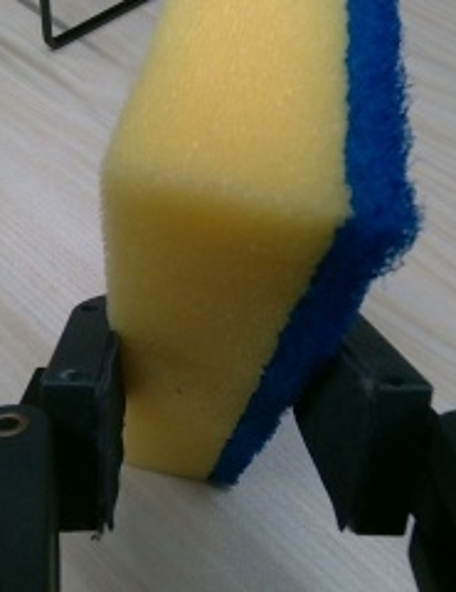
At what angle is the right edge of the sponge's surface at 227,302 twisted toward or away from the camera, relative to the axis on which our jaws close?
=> 11° toward.
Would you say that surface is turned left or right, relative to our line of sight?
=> Left.
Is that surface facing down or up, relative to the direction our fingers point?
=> Down.
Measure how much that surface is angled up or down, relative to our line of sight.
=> 50° down.
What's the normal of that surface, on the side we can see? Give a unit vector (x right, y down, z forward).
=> (-0.11, 0.76, -0.64)
